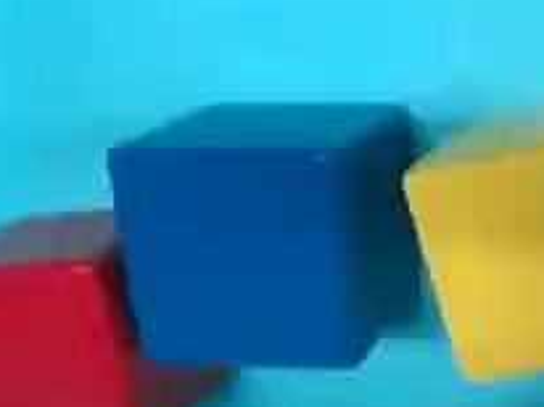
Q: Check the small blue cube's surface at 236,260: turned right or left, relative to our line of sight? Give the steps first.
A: Normal (right, down, forward): x=-0.36, y=0.29, z=-0.89
Result: Left.
